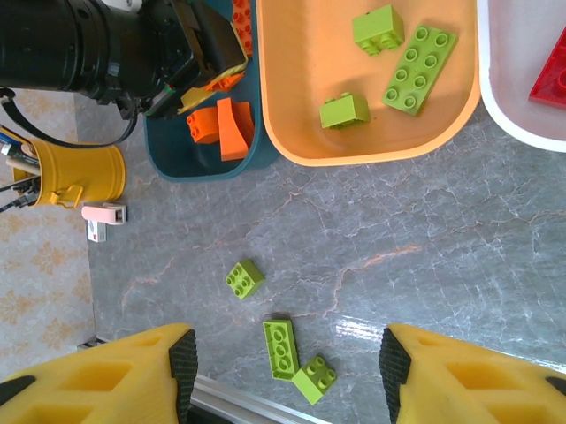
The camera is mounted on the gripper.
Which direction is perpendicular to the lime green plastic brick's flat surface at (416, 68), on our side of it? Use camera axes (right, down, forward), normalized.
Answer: x=-0.55, y=0.09, z=-0.83
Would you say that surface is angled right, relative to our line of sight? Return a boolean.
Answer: false
